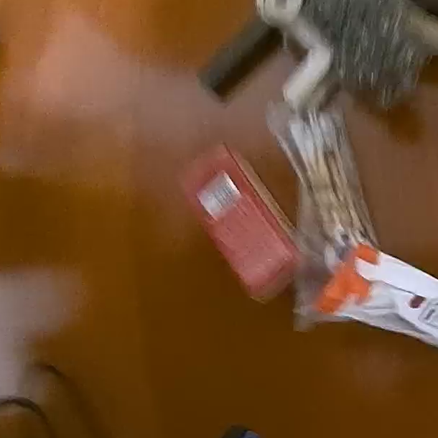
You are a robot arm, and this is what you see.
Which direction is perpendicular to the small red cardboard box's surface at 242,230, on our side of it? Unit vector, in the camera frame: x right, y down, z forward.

(-0.42, -0.12, -0.90)

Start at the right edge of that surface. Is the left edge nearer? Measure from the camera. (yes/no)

No.

